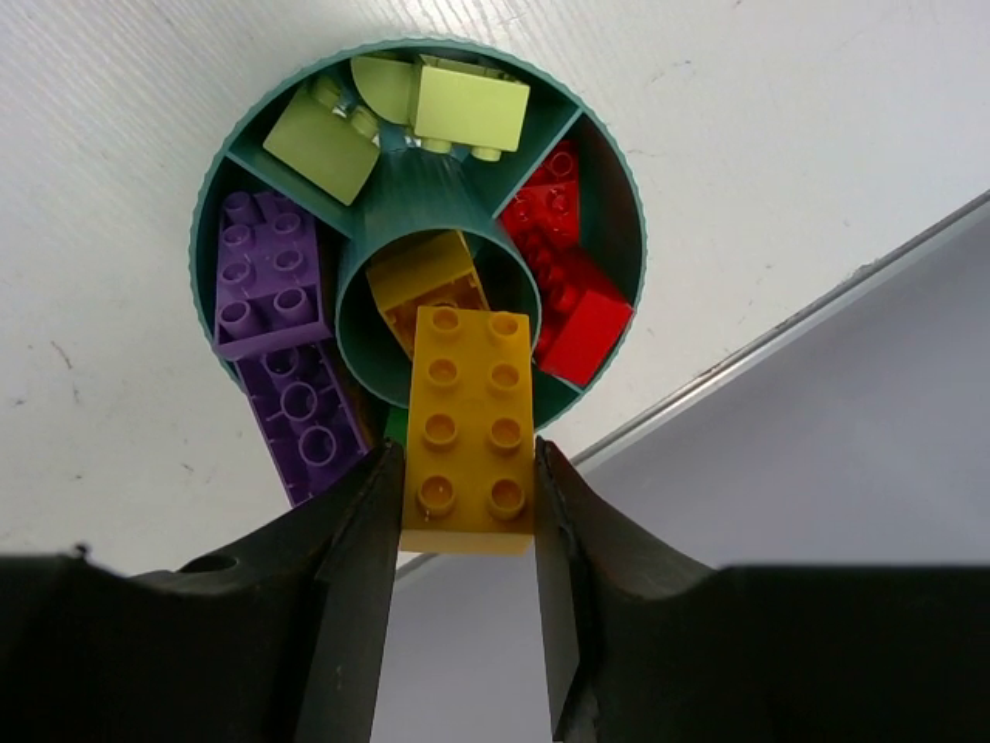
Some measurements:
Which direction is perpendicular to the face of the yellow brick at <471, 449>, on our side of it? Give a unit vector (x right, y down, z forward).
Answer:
x=0.16, y=-0.49, z=-0.86
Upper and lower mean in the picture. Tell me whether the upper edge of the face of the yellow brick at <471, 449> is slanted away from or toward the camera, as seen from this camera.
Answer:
Away from the camera
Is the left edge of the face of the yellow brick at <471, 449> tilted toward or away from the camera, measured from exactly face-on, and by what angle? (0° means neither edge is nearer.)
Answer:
Toward the camera by 8°
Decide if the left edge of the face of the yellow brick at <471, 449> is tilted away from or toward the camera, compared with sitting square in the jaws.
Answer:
Toward the camera
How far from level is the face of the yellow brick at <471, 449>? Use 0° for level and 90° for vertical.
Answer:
62°
